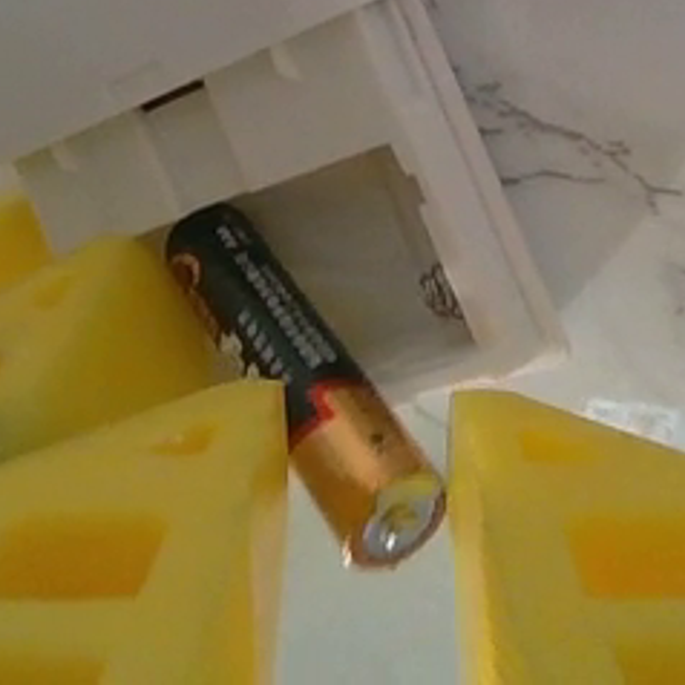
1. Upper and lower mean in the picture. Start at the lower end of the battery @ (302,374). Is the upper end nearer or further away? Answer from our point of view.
further away
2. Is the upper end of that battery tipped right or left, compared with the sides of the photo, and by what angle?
left by 34 deg
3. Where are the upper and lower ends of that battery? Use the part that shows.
(194,213) and (418,547)
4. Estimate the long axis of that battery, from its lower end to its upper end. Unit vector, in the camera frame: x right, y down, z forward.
[-0.55, -0.74, 0.38]
